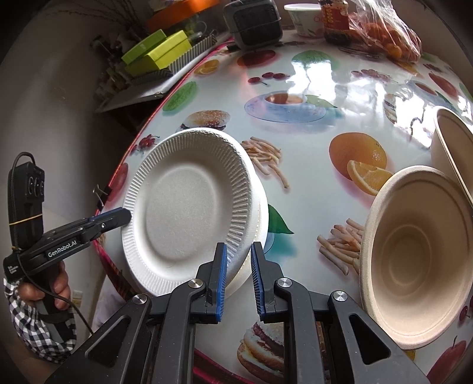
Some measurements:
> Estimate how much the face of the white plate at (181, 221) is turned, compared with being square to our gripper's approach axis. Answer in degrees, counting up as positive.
29
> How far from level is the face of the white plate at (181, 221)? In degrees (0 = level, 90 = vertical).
8°.
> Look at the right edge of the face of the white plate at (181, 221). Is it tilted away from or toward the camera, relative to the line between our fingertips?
Toward.
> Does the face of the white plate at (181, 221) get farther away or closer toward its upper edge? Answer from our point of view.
Farther away.
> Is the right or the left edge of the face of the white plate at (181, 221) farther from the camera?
Left.
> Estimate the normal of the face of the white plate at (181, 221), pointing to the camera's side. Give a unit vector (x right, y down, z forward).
x=-0.39, y=-0.27, z=-0.88
